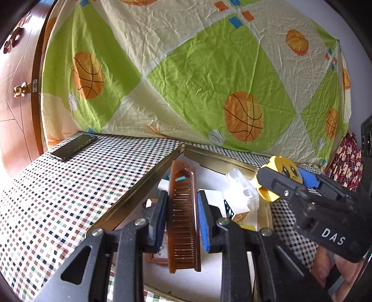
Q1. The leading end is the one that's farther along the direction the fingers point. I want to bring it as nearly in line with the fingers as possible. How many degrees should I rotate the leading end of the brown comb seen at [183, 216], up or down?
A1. turn it 40° down

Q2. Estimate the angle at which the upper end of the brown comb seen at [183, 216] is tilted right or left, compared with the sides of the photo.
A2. 2° left

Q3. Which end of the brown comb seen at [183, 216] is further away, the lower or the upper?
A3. upper

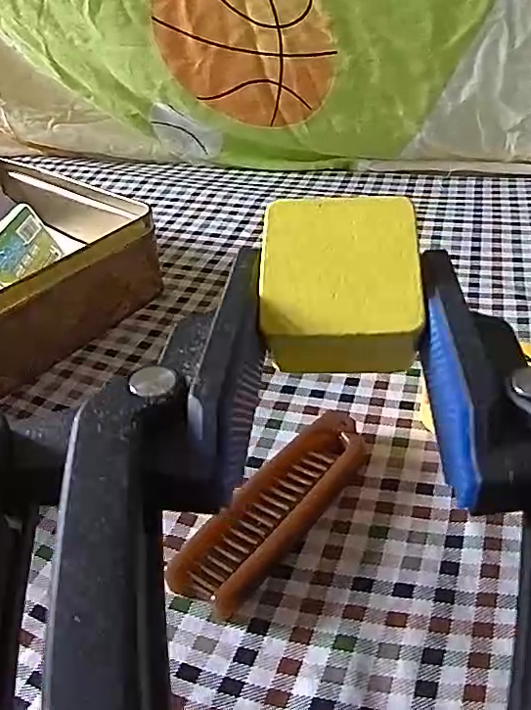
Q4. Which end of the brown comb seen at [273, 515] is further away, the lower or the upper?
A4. upper

